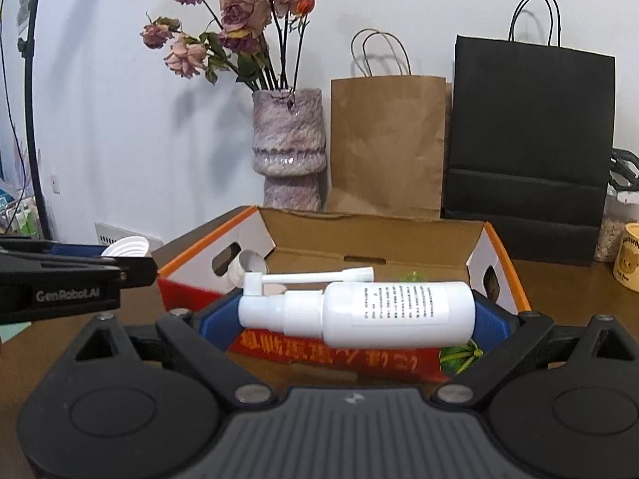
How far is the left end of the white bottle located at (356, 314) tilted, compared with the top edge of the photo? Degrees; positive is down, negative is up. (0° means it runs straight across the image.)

-3

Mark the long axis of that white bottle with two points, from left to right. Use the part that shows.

(239, 304) and (475, 316)

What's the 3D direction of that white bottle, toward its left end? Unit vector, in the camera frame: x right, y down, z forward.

x=-0.98, y=-0.04, z=0.20

